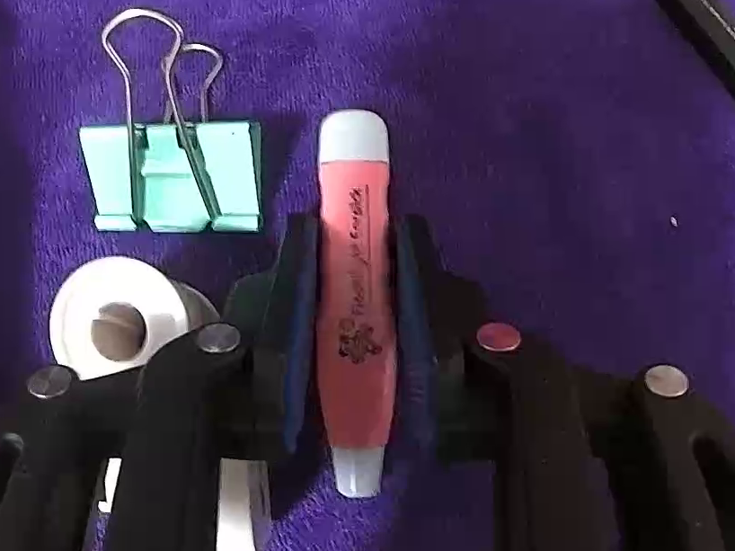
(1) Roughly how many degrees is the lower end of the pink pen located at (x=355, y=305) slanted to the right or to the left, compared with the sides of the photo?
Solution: 1 deg right
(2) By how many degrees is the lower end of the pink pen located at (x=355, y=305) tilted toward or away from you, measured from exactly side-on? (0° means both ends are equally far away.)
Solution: 5 deg toward
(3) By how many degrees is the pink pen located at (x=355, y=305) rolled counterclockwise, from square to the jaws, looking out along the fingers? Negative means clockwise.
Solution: 2
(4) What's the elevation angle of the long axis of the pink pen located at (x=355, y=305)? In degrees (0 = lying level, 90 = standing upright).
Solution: 2 deg
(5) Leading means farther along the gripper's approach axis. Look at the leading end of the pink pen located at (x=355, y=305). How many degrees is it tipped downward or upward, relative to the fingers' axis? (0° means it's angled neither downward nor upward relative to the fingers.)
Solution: 48 deg up
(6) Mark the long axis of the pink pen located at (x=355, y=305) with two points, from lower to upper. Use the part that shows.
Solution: (x=359, y=497) and (x=351, y=110)
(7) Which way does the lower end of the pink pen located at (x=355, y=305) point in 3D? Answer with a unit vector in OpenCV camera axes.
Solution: [0.03, 0.99, -0.13]
